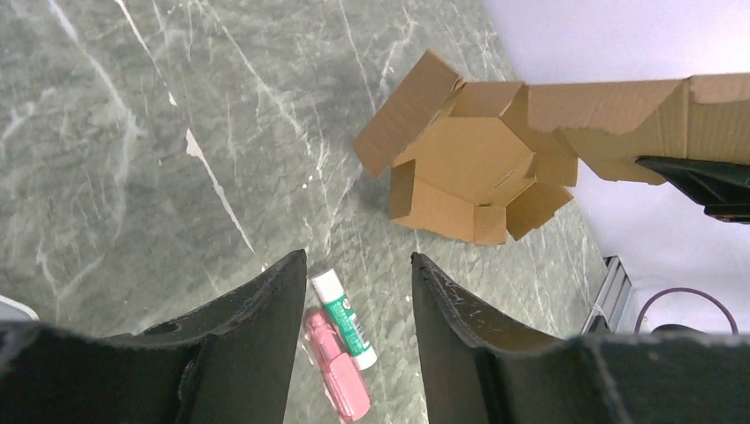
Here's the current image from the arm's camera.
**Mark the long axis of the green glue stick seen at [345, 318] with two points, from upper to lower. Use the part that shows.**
[321, 273] and [369, 366]

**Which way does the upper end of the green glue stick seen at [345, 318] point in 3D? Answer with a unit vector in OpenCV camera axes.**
x=-0.45, y=-0.89, z=-0.03

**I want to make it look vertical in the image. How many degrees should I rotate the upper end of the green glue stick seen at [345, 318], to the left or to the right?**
Turn it right by 27 deg.

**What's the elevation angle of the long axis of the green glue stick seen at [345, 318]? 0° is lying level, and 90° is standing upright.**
1 deg.

